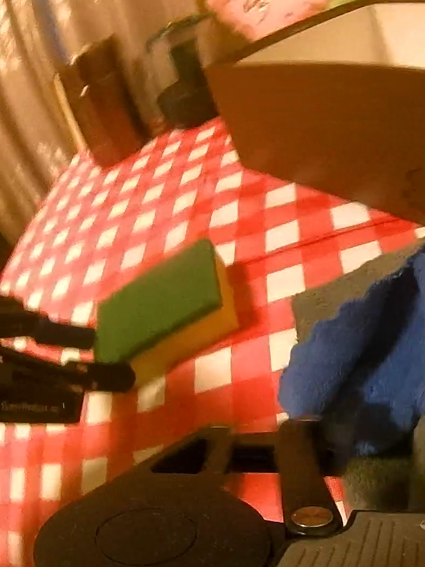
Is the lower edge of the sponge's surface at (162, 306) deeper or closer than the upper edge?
Closer

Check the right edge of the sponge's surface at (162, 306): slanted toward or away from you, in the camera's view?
Toward

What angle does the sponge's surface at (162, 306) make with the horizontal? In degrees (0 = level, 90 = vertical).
0 deg

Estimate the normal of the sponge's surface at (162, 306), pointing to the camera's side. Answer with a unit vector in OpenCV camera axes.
(-0.47, -0.64, -0.60)

